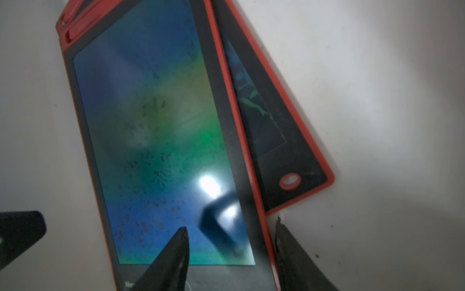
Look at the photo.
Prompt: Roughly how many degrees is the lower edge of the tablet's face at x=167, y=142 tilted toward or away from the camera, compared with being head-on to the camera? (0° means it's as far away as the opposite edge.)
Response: away by 5°

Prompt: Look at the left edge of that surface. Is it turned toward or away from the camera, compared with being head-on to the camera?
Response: away

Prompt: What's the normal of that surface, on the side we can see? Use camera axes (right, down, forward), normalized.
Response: [-0.33, 0.08, -0.94]

